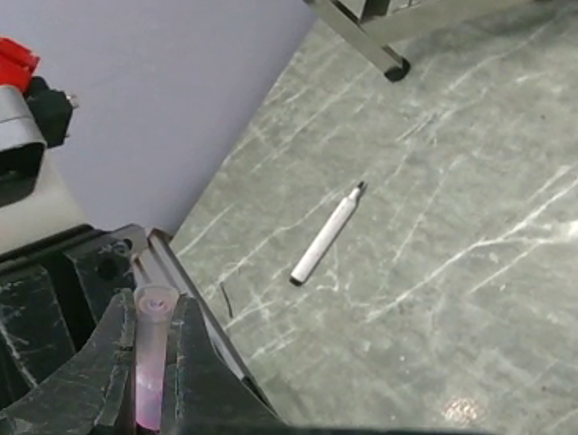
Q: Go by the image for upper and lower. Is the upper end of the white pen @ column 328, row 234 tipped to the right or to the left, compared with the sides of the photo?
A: right
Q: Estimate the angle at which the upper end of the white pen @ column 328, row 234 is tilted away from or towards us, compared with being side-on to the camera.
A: towards by 6 deg
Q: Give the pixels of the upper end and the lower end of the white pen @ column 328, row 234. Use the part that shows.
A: column 363, row 182 and column 293, row 284
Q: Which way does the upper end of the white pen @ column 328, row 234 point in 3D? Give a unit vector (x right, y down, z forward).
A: (0.55, -0.83, -0.11)
